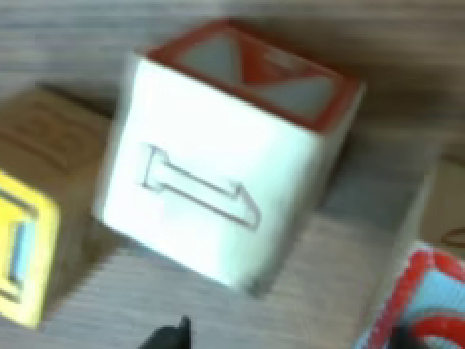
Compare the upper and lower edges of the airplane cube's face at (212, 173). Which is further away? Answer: The lower edge
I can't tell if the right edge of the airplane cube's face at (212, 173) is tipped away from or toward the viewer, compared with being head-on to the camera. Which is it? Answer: Toward the viewer
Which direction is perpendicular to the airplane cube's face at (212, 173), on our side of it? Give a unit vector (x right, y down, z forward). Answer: x=-0.34, y=0.41, z=-0.85
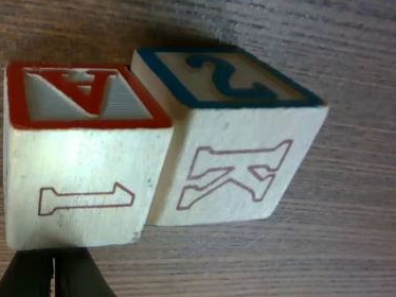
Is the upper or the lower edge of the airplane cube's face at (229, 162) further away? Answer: The lower edge
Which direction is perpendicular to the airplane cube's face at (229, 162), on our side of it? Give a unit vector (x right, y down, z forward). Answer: x=0.40, y=0.61, z=-0.69
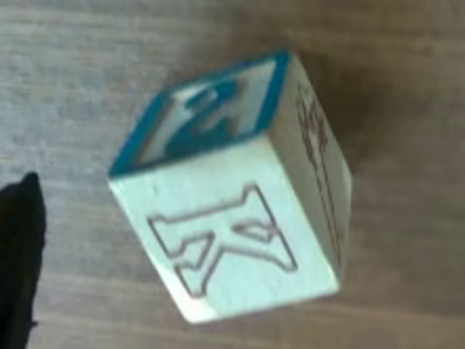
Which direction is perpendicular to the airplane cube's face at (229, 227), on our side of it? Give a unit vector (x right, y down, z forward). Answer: x=-0.16, y=0.51, z=-0.85
